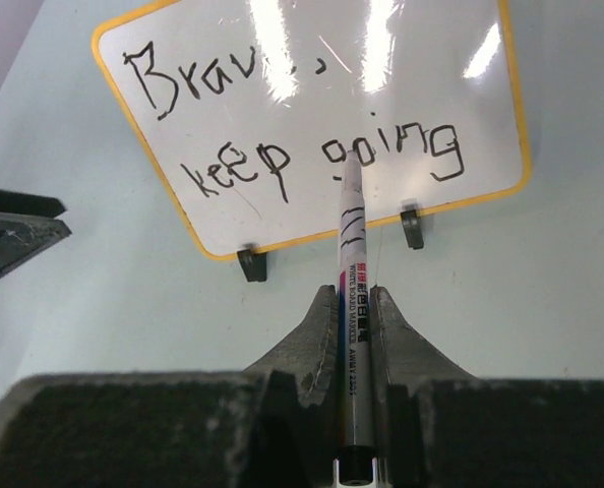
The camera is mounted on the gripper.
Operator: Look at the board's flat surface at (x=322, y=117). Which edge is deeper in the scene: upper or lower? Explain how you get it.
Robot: Normal (right, down, forward): x=-0.22, y=0.51, z=-0.83
Result: Lower.
